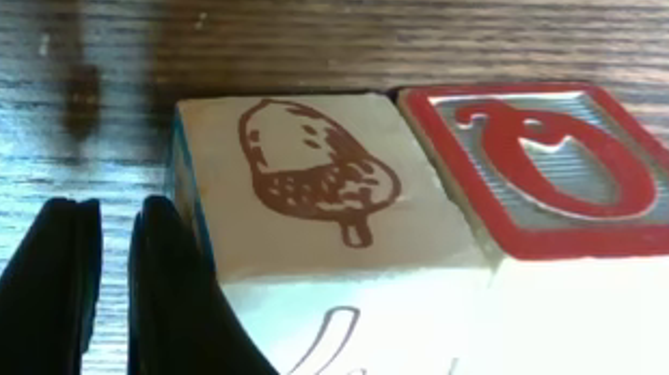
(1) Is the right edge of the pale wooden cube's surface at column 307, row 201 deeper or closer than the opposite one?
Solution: Deeper.
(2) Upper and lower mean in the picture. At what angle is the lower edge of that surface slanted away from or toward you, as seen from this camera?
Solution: Toward by 42°.
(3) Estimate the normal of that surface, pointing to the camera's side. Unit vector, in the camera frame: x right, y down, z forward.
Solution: x=0.17, y=-0.68, z=-0.71
